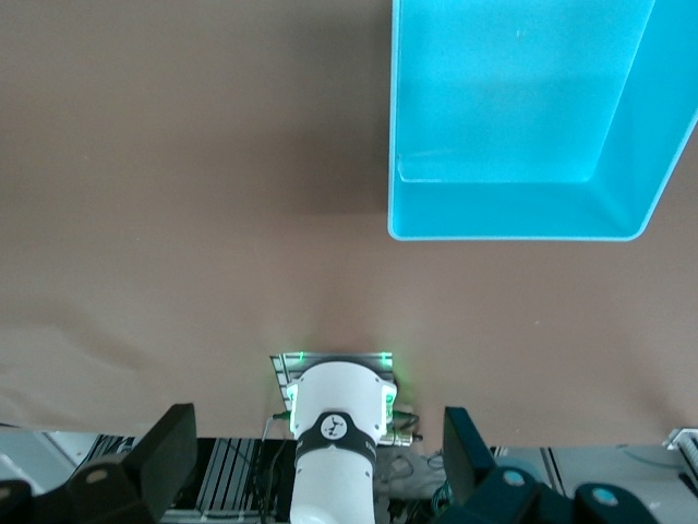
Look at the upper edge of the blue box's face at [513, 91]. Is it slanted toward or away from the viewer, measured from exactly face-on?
Toward
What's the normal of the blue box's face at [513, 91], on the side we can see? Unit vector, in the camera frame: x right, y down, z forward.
[-0.05, 0.62, -0.78]
